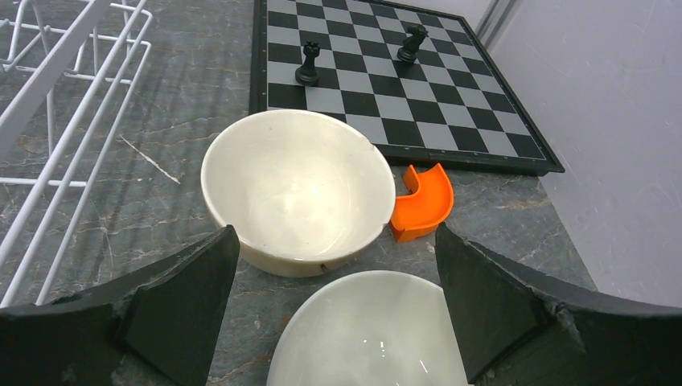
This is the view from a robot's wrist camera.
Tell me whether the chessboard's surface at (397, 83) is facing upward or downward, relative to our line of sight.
up

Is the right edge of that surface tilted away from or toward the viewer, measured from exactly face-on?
away

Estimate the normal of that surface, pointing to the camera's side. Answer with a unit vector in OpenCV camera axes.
(0.24, -0.60, -0.76)

